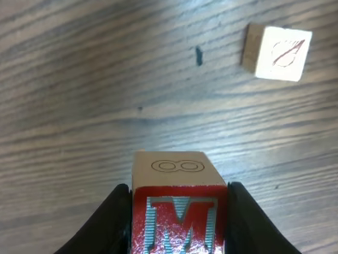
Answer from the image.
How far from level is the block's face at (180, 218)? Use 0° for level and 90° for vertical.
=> 14 degrees.
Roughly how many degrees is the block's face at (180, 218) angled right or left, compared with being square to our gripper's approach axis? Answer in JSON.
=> {"direction": "right", "degrees": 7}
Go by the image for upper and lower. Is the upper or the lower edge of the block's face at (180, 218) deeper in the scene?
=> The lower edge.
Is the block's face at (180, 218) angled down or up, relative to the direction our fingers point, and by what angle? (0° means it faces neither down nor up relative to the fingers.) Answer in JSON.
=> {"direction": "up", "degrees": 21}
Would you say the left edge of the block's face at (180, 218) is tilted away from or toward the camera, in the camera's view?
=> Toward.
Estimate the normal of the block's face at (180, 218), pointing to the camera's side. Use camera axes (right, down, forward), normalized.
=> x=0.09, y=0.18, z=-0.98
